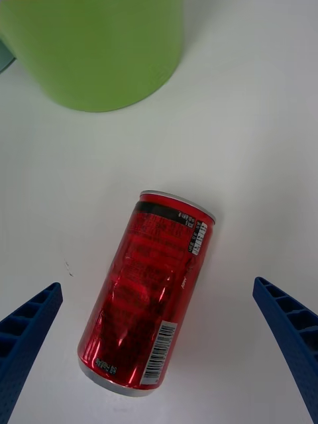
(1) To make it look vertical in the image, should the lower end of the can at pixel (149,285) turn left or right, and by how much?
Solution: turn it 21° right
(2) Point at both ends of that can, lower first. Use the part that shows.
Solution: (109,389) and (182,198)
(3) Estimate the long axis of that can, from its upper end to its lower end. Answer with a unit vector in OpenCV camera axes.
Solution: (-0.36, 0.91, -0.23)
